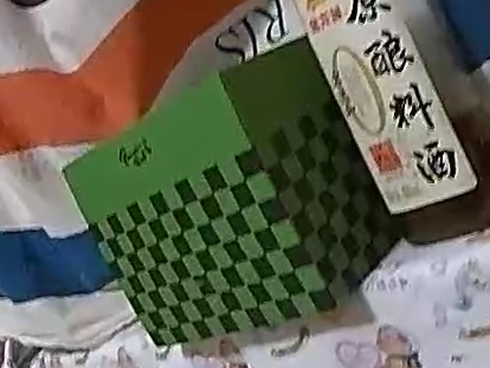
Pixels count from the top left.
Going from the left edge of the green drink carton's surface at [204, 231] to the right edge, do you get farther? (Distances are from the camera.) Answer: no
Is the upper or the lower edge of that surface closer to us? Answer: upper
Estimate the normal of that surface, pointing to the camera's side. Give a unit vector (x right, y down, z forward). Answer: (-0.59, 0.40, -0.70)
